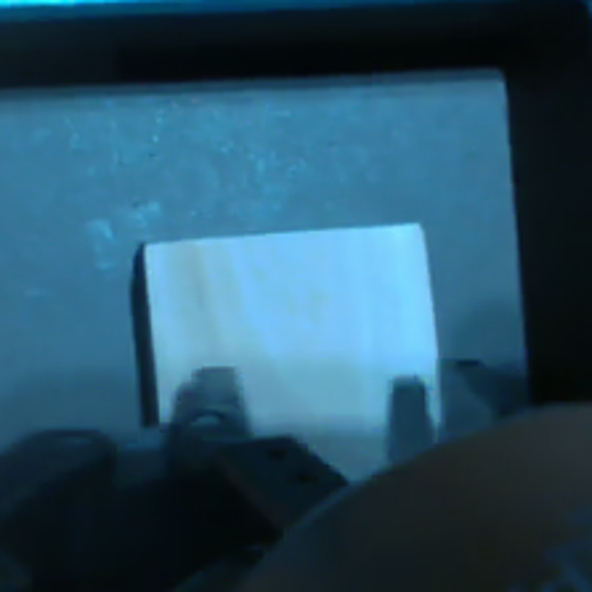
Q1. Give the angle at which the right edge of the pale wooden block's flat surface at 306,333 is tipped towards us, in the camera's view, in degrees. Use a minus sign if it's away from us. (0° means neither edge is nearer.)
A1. -9

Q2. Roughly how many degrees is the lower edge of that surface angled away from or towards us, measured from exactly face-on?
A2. Away from us by 1 degree

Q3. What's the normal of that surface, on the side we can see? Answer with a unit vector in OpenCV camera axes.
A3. x=0.16, y=0.00, z=-0.99

